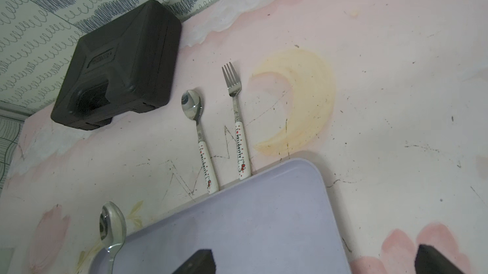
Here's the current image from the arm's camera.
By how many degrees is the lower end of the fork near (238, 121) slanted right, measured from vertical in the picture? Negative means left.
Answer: 8
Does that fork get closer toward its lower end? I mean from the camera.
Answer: yes
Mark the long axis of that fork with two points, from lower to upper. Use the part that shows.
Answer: (246, 178) and (230, 62)
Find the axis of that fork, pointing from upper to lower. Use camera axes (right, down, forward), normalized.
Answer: x=0.13, y=0.85, z=-0.52
